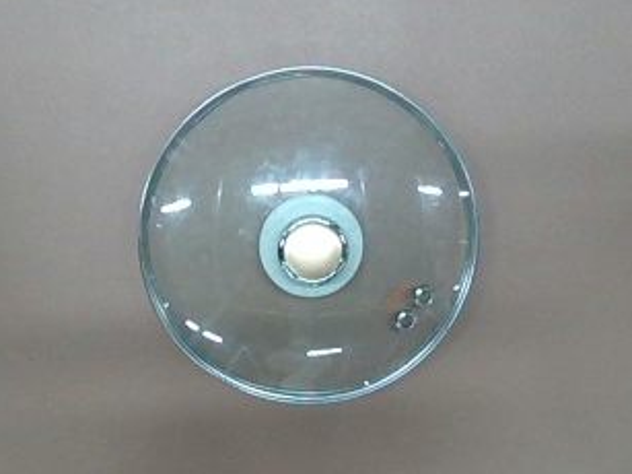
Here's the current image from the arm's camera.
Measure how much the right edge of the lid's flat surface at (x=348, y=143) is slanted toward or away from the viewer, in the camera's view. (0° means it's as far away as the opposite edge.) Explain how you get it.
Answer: Normal (right, down, forward): (0.05, 0.12, -0.99)
Result: away from the viewer by 5 degrees
